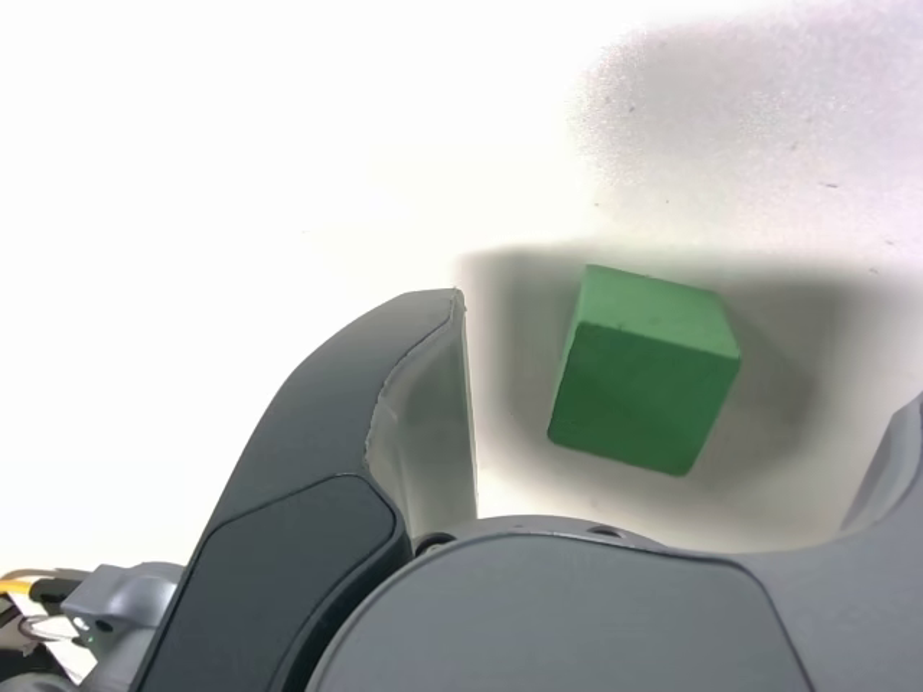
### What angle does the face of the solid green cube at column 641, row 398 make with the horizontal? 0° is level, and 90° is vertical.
3 deg.

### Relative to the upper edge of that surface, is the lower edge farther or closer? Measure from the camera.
Farther.

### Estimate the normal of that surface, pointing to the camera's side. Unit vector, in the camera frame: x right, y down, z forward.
x=-0.23, y=0.44, z=-0.87

